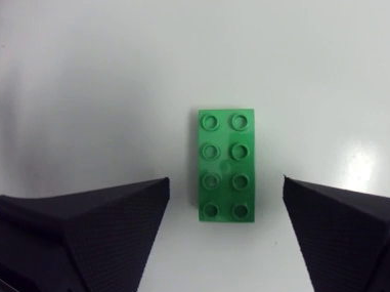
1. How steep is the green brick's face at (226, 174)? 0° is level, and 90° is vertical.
1 degree
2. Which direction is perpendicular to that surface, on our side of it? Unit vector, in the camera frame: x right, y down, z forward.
[-0.25, -0.04, -0.97]
